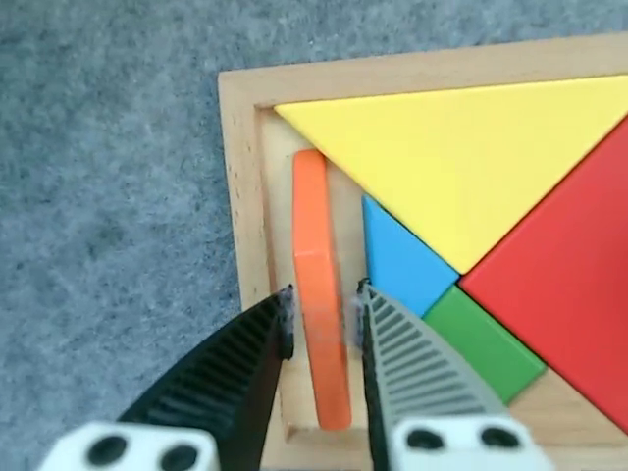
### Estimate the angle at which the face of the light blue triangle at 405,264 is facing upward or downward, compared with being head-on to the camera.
14° downward

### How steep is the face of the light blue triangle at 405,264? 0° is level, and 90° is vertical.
2°

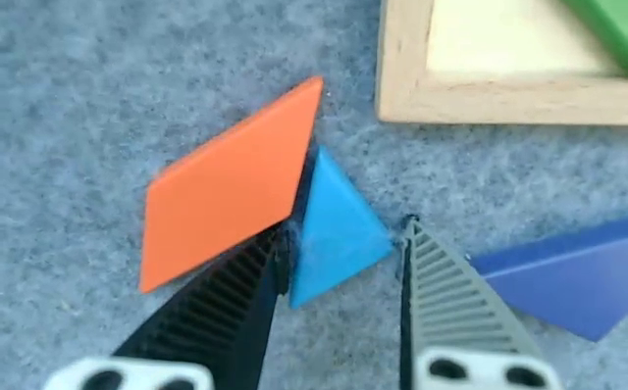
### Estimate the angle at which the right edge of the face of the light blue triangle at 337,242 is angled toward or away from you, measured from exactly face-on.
6° away from me

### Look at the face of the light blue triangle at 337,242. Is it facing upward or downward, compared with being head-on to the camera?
downward

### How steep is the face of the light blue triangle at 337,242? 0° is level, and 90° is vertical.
5°

